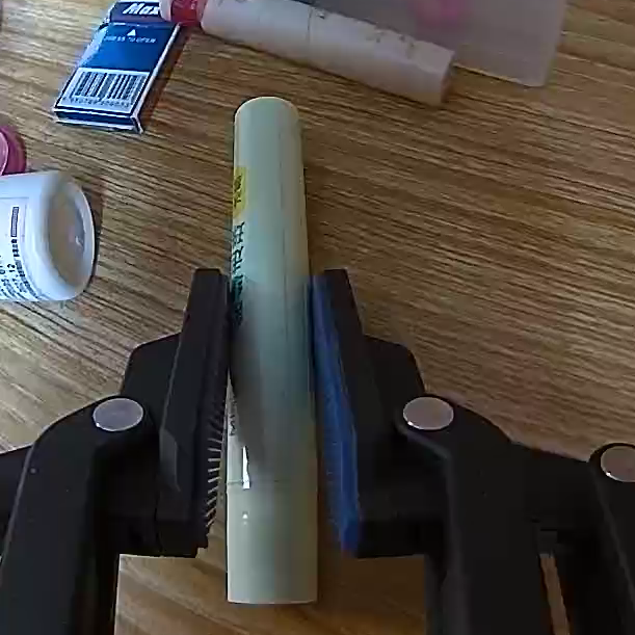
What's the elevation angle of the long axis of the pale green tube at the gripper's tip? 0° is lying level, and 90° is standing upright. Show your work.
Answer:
Ends: lower [275, 605]; upper [264, 97]
Axis, upper to lower (right, down, forward): x=0.05, y=0.95, z=-0.32
Up: x=-0.11, y=-0.37, z=-0.92
Result: 4 degrees
